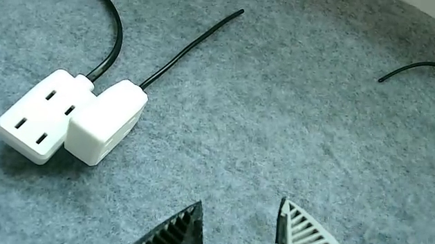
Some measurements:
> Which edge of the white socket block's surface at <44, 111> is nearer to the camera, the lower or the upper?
lower
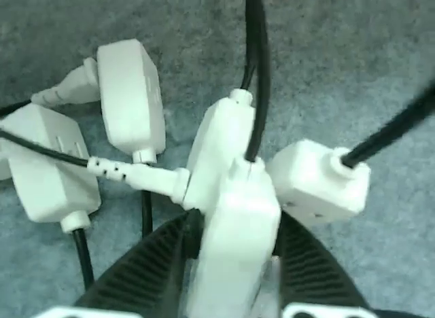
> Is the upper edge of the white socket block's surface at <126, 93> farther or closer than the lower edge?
farther
